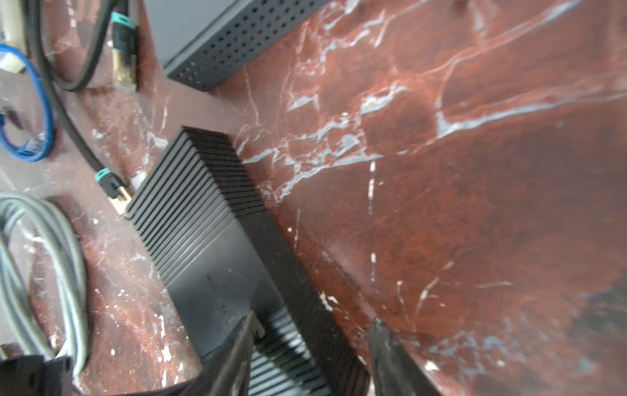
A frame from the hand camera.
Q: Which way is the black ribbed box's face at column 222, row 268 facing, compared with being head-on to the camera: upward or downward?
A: downward
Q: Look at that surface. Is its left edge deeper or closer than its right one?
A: deeper
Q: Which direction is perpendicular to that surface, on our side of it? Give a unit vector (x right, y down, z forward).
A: [-0.39, 0.08, -0.92]
